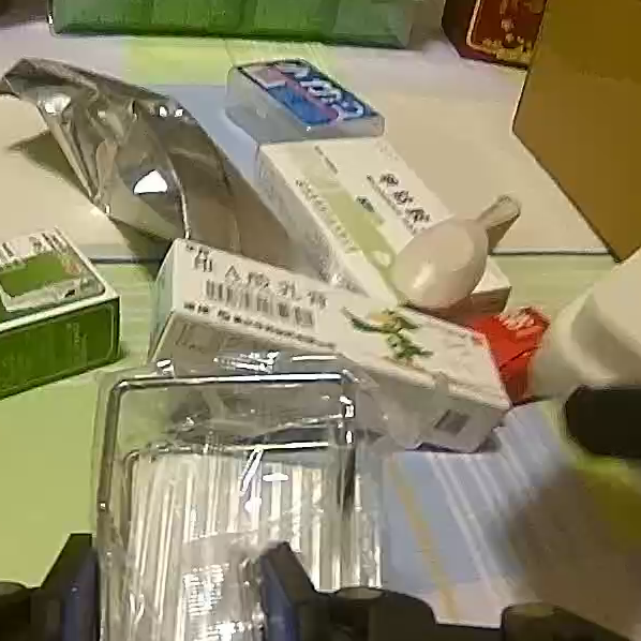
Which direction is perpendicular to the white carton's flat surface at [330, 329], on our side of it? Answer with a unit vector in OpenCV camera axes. [0.43, -0.70, -0.56]
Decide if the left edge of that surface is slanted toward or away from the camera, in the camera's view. Toward
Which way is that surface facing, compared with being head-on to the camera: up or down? Up
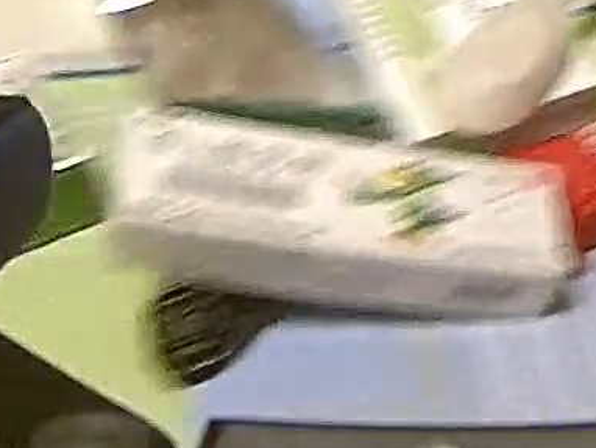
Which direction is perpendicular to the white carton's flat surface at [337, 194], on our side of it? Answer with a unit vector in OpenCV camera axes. [0.20, -0.52, -0.83]
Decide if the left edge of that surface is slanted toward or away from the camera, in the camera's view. Toward
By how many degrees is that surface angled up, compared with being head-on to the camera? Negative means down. 34
